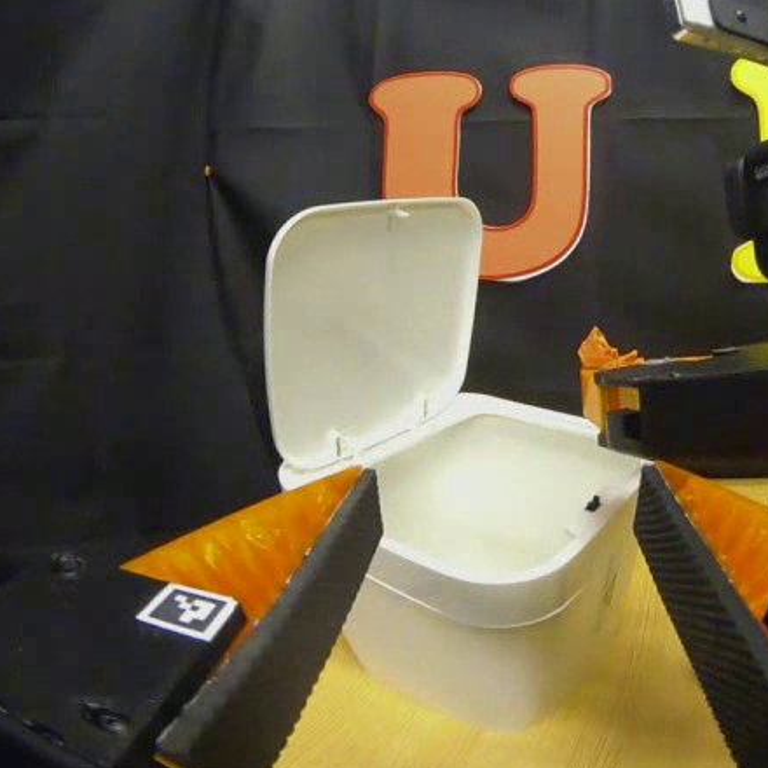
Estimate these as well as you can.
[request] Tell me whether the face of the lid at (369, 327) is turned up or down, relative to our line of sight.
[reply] Down.
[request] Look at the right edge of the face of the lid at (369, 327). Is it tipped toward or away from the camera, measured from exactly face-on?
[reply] Away.
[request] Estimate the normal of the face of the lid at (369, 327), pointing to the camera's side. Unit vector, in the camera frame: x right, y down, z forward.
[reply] [0.70, 0.38, -0.60]
